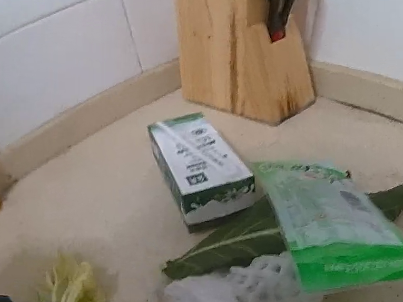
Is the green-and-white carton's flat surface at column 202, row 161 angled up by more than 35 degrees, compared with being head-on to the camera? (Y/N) Y
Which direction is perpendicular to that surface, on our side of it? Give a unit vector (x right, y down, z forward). [-0.13, -0.86, -0.49]
